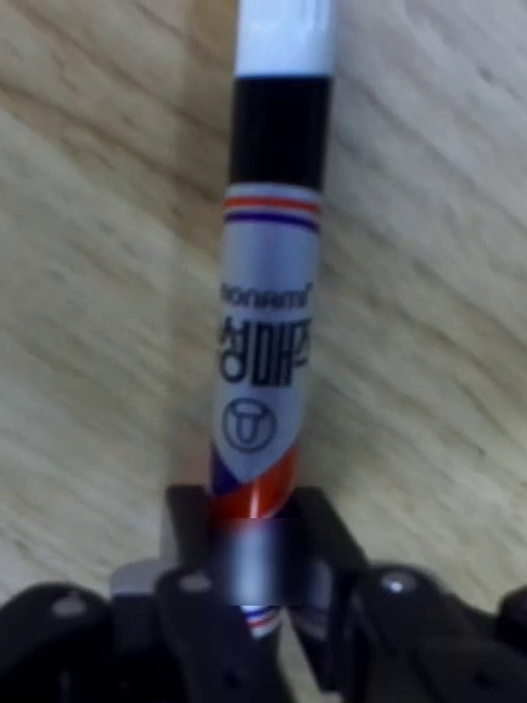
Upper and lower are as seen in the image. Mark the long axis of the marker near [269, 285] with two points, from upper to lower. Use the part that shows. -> [293, 0] and [248, 541]
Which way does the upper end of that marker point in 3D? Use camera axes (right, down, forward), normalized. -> [0.07, -0.98, -0.19]
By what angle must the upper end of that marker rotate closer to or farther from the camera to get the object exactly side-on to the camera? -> Turn it farther from the camera by 7°.
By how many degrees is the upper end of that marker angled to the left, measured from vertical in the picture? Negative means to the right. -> -5
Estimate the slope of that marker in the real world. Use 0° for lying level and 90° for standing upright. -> 2°.
